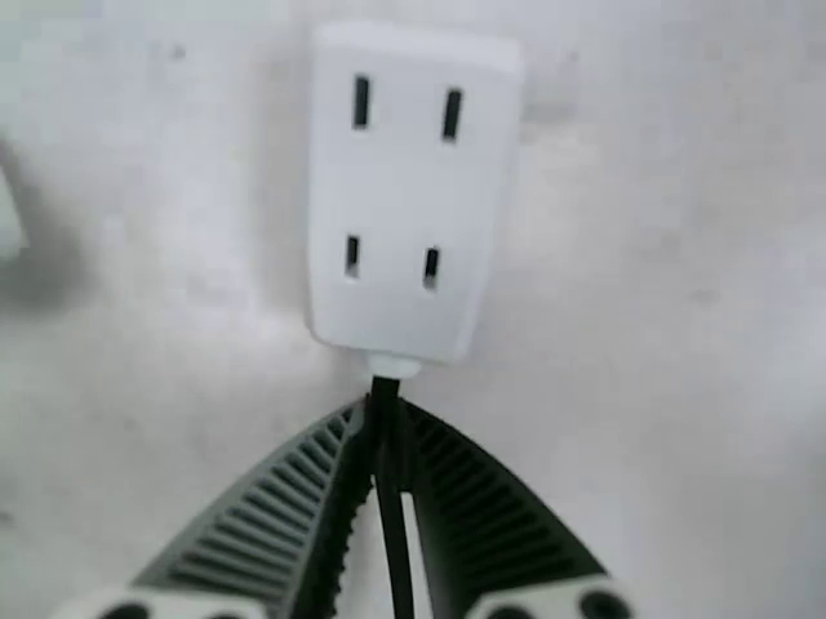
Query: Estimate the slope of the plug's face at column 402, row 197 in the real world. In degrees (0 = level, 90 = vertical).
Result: 7 degrees
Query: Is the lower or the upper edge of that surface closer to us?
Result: Upper
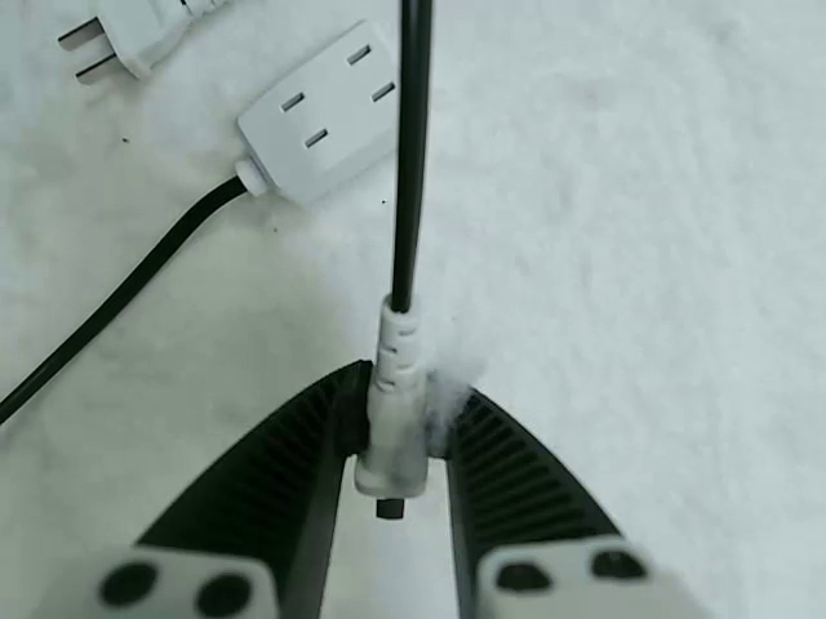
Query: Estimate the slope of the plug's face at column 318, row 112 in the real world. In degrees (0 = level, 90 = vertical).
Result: 3 degrees
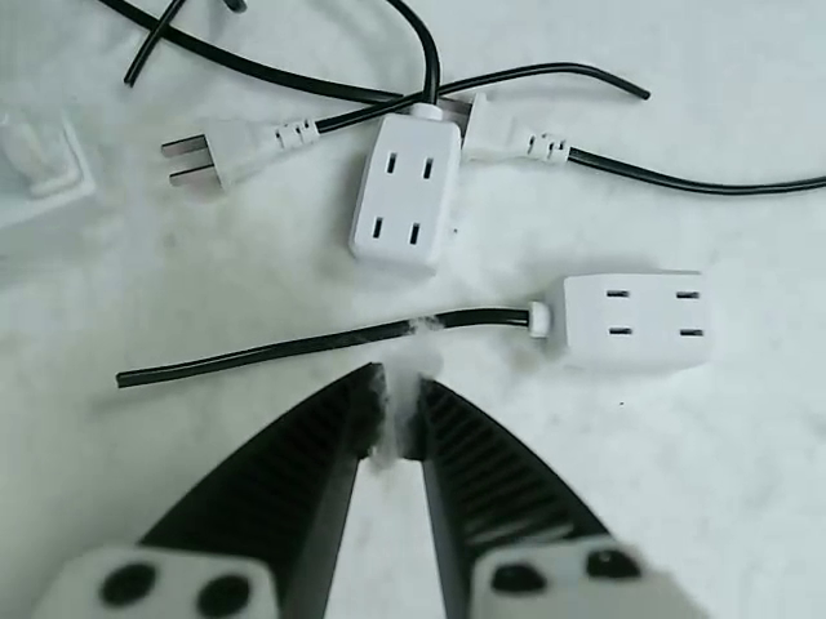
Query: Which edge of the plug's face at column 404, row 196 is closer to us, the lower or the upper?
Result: Lower
